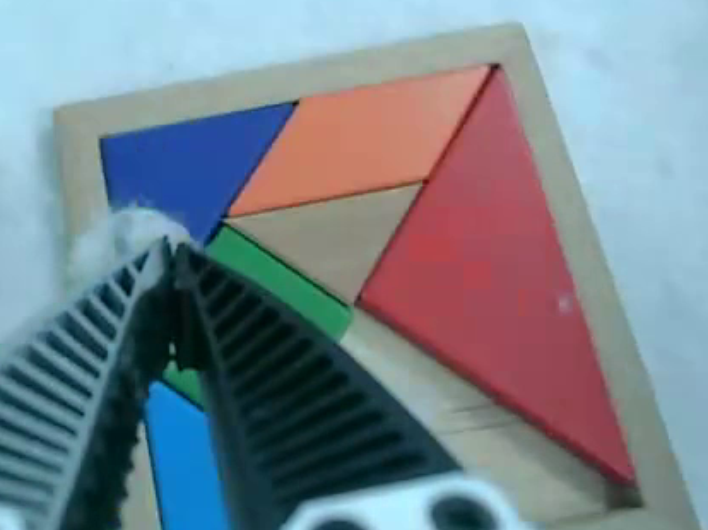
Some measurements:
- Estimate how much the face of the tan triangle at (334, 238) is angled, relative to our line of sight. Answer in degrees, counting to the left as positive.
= -13
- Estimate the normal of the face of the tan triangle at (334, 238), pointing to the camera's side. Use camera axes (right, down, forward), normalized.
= [0.25, 0.01, -0.97]
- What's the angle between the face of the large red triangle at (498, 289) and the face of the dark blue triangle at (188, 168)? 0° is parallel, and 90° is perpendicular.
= 3 degrees
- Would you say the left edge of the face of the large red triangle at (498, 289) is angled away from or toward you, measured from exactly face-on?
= Toward
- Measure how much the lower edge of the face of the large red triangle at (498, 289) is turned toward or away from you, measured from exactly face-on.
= Toward by 3 degrees
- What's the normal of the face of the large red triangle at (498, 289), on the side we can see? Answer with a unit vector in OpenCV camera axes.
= [0.24, -0.07, -0.97]
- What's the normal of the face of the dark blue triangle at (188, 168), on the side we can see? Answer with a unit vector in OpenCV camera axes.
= [0.19, -0.08, -0.98]
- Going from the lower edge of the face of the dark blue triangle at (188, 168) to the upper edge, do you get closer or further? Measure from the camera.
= Further
